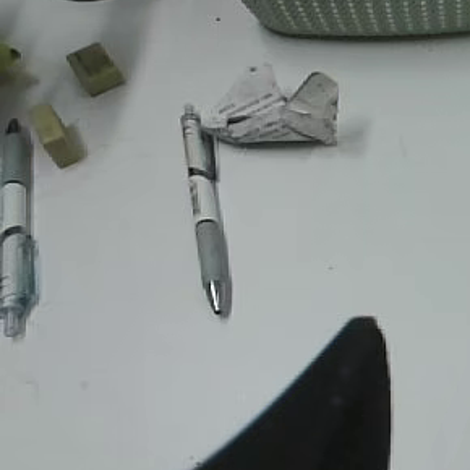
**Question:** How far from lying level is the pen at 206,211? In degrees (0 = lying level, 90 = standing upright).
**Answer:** 2°

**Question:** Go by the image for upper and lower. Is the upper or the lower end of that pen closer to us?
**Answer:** the lower end

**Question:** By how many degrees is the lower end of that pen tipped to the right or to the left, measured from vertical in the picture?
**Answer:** to the right by 8°

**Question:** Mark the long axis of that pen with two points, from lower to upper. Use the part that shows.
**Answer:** 220,316 and 191,105

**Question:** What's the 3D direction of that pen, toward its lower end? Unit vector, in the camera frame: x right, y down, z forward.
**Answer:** (0.12, 0.74, -0.66)

